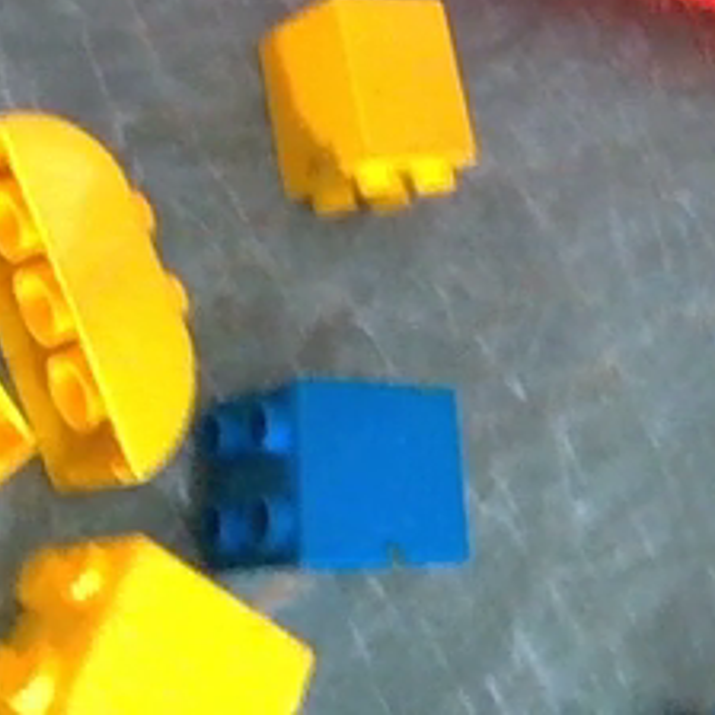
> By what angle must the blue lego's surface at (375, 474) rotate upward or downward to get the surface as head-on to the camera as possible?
Turn it down by 6°.
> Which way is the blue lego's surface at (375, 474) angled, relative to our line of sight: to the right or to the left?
Right.
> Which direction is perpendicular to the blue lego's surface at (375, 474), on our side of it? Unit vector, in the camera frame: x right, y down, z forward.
[0.60, -0.15, -0.79]
